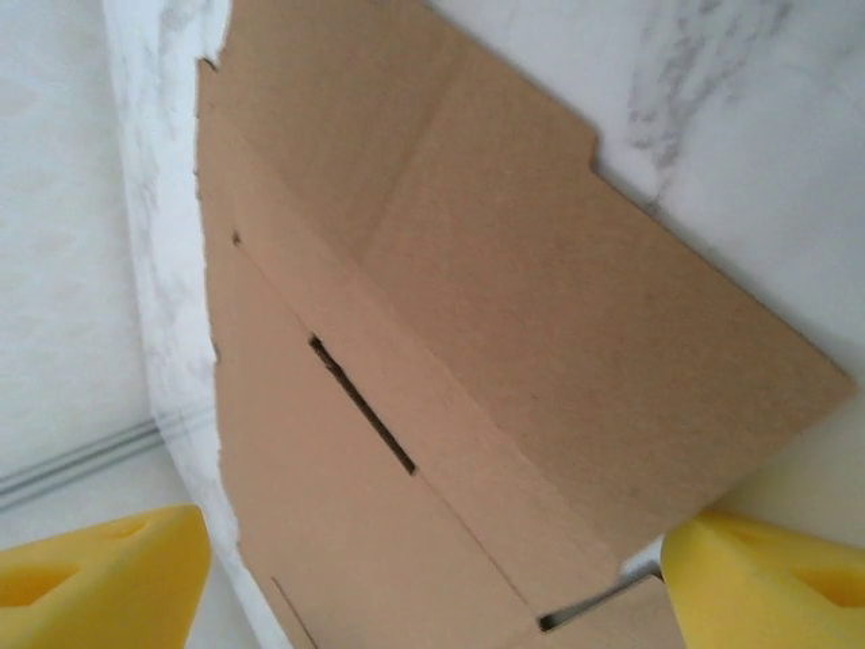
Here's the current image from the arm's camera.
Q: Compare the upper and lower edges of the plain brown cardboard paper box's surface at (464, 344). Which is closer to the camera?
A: upper
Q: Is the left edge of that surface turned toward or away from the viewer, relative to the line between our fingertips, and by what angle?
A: 50 degrees away
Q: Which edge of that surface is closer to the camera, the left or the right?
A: right
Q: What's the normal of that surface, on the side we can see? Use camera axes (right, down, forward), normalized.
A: x=-0.77, y=0.32, z=-0.56
